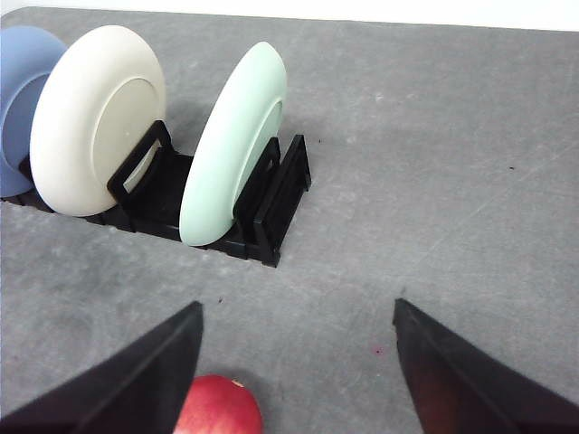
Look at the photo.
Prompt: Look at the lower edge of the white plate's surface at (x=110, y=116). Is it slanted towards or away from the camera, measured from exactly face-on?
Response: away

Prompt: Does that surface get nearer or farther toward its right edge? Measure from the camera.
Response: farther

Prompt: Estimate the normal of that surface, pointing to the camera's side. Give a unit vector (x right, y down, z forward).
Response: x=0.94, y=0.31, z=-0.13

